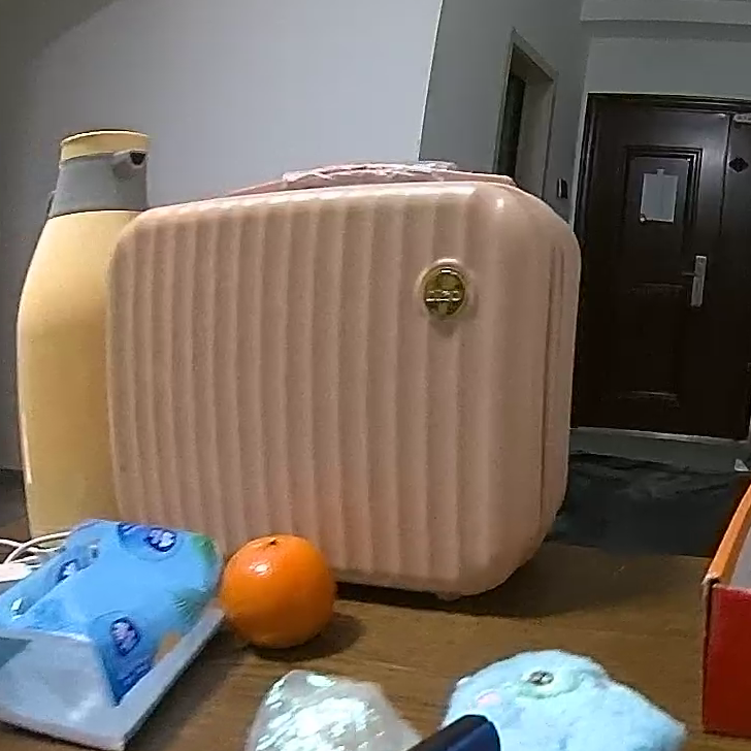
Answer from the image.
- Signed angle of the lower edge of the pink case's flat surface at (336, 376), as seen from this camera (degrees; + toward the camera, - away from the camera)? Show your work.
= Normal (right, down, forward): x=-0.42, y=0.11, z=-0.90
Result: -7
